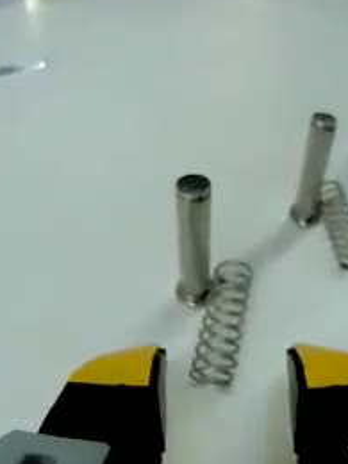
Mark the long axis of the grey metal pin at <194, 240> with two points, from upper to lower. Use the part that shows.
<193, 175> and <195, 306>
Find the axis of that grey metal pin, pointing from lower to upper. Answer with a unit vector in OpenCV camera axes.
x=-0.05, y=-0.72, z=-0.69
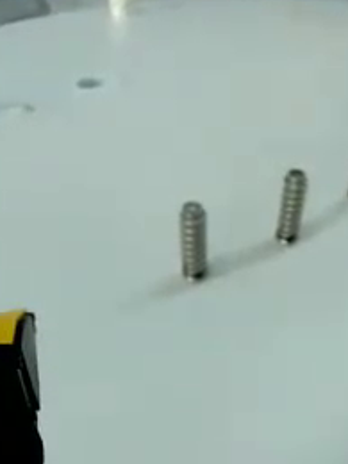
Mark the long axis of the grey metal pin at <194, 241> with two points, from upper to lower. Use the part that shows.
<193, 202> and <195, 281>
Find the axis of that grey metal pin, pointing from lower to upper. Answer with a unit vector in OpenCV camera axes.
x=-0.04, y=-0.74, z=-0.67
